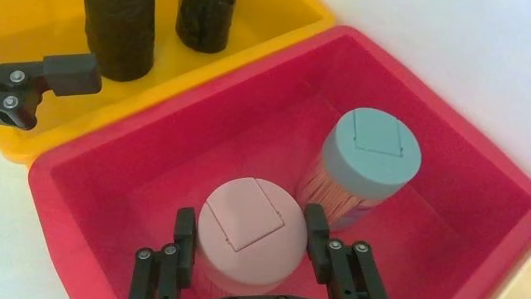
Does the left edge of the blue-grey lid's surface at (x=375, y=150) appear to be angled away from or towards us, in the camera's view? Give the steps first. Normal (right, down, forward): [0.22, -0.46, -0.86]
Result: Towards us.
